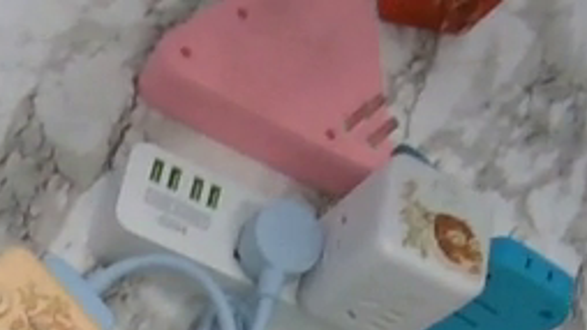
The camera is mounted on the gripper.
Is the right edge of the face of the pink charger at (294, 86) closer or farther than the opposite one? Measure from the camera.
Farther.

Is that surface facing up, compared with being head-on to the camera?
Yes.

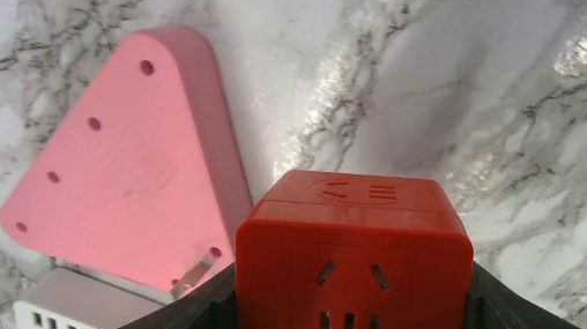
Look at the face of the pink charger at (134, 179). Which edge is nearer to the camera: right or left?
The right edge.

